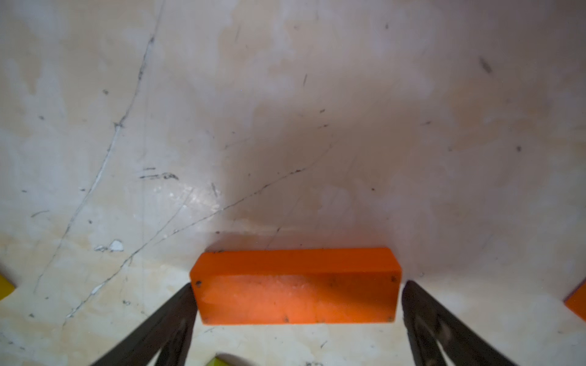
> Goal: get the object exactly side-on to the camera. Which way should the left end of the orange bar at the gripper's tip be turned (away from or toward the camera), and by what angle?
Turn it toward the camera by 2 degrees.
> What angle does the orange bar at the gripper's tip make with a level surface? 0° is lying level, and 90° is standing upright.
1 degree.
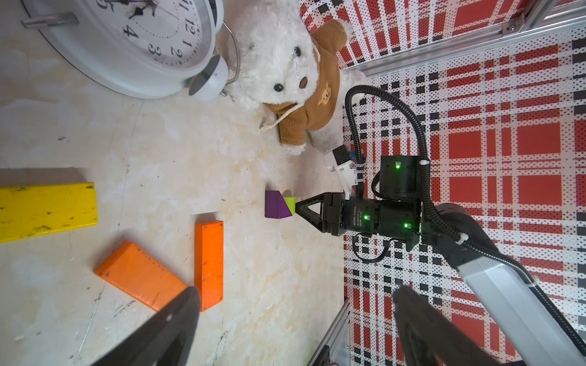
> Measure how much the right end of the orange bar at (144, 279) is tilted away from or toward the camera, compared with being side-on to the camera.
Away by 31 degrees.
